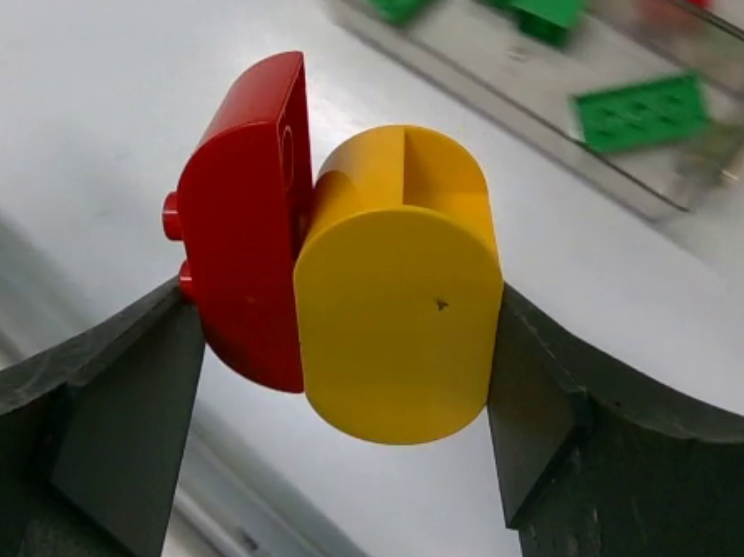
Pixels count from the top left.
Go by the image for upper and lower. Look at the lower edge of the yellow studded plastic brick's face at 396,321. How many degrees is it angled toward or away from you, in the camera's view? 38 degrees away from me
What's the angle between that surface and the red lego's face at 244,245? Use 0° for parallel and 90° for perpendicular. 6 degrees
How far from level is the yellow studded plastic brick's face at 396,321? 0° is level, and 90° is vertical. 36 degrees
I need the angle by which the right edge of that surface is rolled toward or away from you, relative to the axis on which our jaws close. 0 degrees
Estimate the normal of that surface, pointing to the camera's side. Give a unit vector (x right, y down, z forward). x=-0.01, y=0.56, z=-0.83
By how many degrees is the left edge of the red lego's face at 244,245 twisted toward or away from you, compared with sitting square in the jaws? 5 degrees away from me
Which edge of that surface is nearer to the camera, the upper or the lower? The upper edge
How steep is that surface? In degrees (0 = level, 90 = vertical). 38 degrees
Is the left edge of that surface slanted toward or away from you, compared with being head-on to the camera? Away from me
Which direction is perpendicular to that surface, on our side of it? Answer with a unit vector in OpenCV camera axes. x=-0.09, y=0.60, z=-0.79
